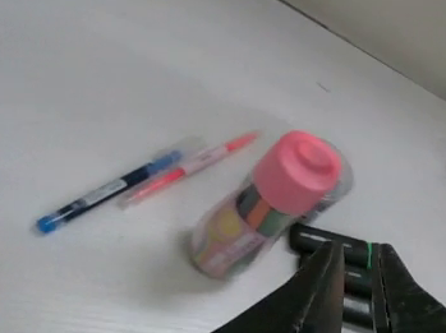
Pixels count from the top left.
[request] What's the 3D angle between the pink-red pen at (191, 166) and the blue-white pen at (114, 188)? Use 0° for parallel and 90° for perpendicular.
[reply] 3 deg
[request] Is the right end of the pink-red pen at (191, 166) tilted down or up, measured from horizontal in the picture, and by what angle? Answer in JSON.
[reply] {"direction": "up", "degrees": 27}
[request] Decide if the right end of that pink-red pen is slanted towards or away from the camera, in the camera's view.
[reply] away
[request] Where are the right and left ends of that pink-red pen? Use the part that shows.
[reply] (257, 133) and (121, 202)
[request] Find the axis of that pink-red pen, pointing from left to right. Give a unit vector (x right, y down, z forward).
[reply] (0.64, -0.37, 0.68)
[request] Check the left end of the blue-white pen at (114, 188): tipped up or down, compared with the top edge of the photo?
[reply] down
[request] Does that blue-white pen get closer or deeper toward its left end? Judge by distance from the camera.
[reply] closer
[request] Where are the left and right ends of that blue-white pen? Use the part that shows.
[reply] (37, 229) and (183, 152)
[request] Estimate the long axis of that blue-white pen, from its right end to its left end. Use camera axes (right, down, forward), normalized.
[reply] (-0.60, 0.38, -0.70)
